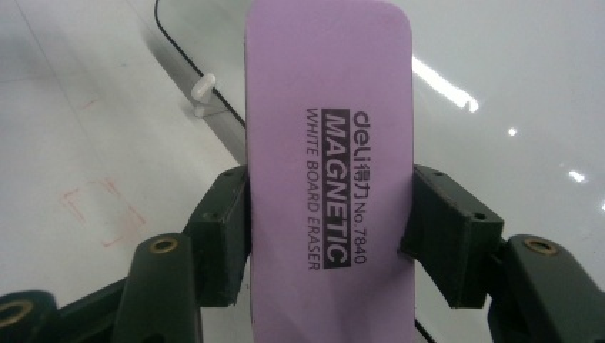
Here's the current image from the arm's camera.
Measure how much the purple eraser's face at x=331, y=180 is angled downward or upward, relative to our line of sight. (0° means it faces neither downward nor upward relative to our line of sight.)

Downward by 5 degrees

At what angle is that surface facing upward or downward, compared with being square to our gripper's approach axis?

Upward by 15 degrees

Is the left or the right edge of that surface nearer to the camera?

The left edge

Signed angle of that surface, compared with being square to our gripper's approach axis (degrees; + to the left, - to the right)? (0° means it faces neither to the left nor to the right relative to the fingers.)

-5

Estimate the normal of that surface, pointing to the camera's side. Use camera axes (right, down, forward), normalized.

x=0.09, y=0.06, z=-0.99

